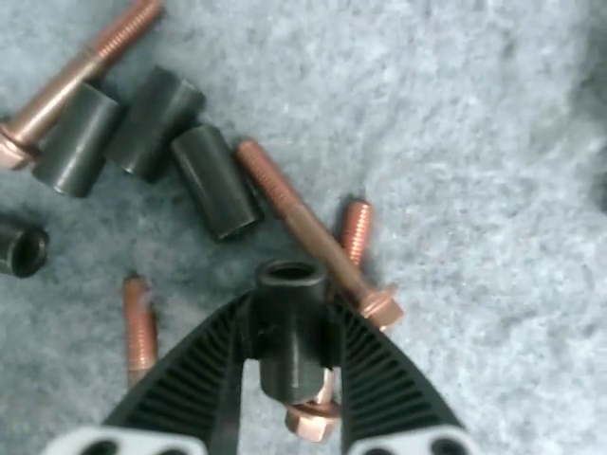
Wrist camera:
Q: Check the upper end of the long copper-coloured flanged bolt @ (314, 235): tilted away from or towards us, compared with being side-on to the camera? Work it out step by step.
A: Ends: upper (240, 144); lower (389, 327)
Axis, lower to upper (right, down, forward): [-0.62, -0.76, 0.21]
Result: Away.
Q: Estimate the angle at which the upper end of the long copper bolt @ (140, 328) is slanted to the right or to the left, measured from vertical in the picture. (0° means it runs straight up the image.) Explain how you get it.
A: Ends: upper (137, 275); lower (142, 384)
Result: 3 deg left.
